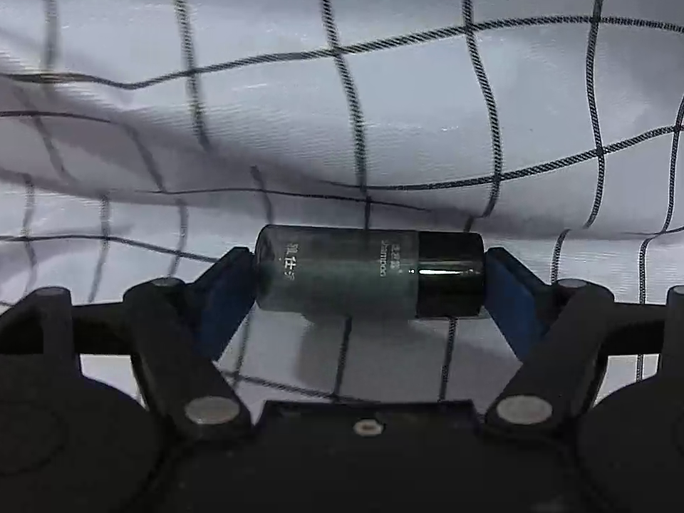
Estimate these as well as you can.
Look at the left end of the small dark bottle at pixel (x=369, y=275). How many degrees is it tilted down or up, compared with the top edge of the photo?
up by 2 degrees
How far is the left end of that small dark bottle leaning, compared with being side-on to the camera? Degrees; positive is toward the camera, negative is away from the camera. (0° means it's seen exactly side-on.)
-4
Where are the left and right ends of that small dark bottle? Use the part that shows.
(x=254, y=269) and (x=484, y=276)
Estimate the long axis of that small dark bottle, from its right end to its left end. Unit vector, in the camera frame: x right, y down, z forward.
[-0.99, -0.03, 0.12]
